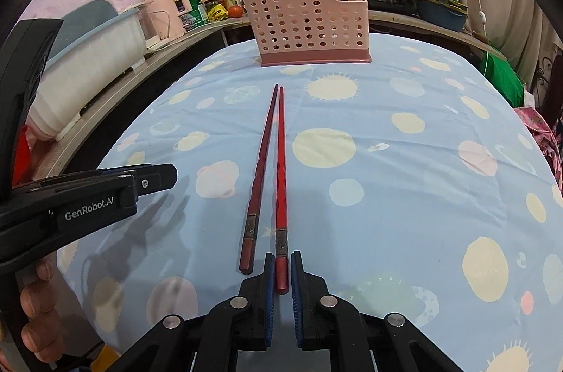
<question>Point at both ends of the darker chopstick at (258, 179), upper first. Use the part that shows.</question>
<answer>(276, 84) and (244, 274)</answer>
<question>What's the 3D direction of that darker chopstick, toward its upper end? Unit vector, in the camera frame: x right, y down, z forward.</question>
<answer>x=0.06, y=-0.77, z=0.63</answer>
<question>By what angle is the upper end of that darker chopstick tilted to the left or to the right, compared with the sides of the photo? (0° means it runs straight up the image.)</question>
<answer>10° to the right</answer>
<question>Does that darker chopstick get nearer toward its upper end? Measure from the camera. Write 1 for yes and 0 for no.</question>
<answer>0</answer>
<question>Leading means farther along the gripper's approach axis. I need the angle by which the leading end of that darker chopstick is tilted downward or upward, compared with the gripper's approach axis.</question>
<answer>41° upward</answer>
